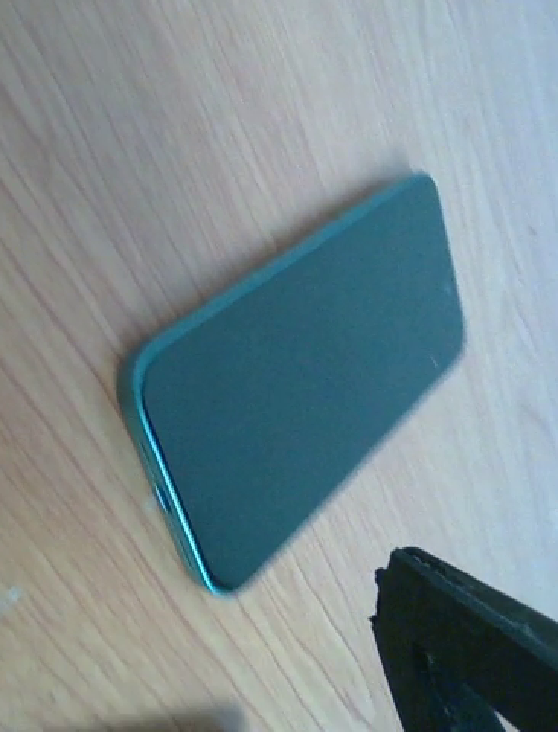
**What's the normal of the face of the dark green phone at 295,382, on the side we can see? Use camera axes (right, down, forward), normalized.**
x=0.80, y=0.04, z=-0.60

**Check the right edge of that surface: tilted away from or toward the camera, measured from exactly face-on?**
away

